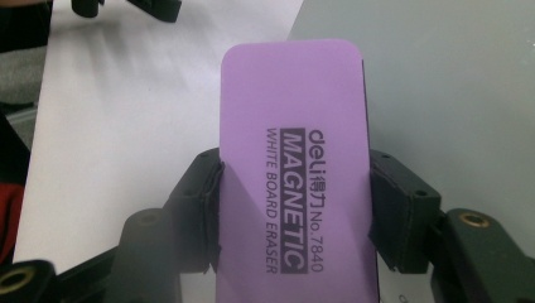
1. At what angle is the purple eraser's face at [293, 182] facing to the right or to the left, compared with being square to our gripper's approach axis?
left by 6 degrees
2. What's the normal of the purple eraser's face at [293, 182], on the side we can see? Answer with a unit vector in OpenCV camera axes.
(-0.09, -0.15, -0.99)
